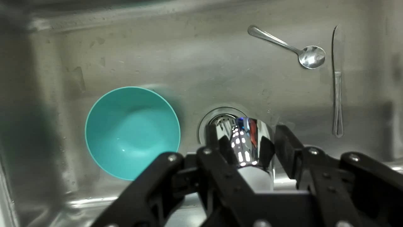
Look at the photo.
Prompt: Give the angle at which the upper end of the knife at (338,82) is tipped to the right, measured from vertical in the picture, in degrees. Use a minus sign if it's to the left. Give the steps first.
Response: Ends: upper (338,25); lower (337,137)
Result: 0

